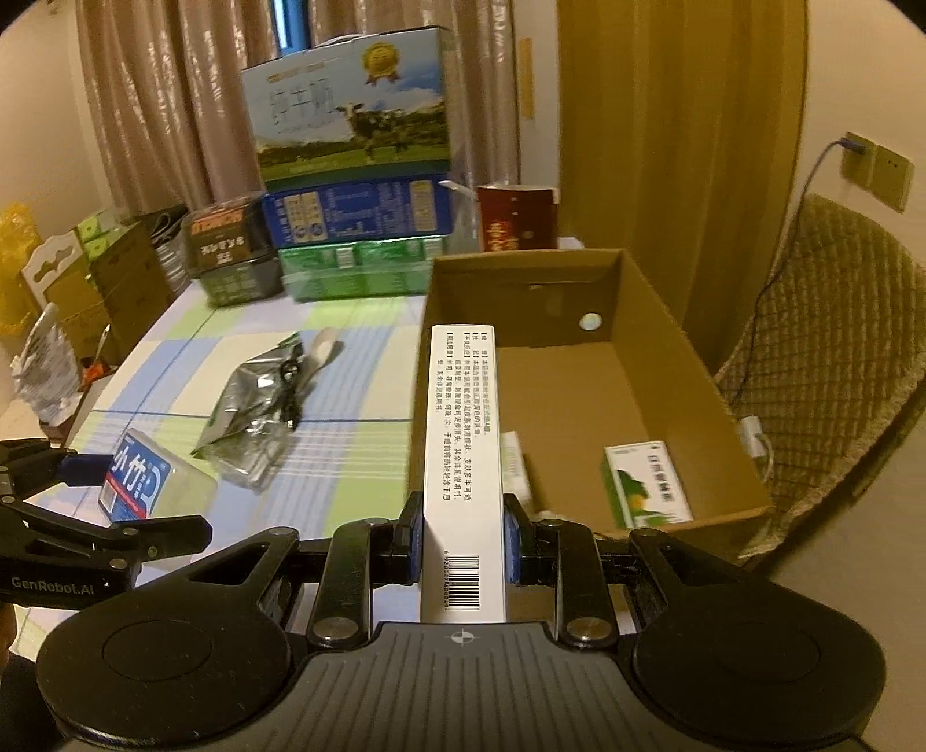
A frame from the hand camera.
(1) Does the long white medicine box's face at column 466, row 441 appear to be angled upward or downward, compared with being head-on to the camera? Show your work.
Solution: Normal (right, down, forward): x=0.01, y=-0.58, z=-0.82
Result: up
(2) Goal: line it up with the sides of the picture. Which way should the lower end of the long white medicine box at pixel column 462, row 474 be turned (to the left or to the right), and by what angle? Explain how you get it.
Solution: Ends: lower column 461, row 623; upper column 464, row 324
Result: turn it 1° right
